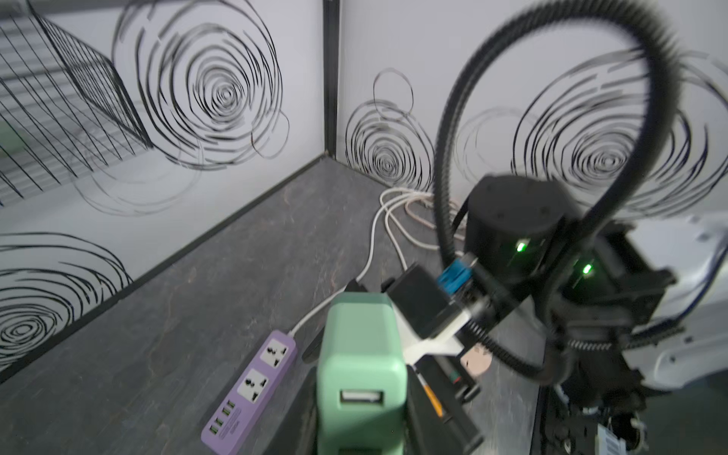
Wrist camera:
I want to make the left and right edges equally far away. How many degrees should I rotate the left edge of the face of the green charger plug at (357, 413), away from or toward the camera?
Turn it 3 degrees toward the camera.
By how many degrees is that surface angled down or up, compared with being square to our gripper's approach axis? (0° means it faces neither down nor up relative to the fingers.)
17 degrees up.
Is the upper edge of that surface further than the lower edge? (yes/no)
No.
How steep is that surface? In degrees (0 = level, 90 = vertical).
52 degrees.
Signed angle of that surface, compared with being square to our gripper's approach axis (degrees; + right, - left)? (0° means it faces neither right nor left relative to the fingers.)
-2
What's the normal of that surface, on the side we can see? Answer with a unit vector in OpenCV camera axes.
x=-0.01, y=0.16, z=-0.99
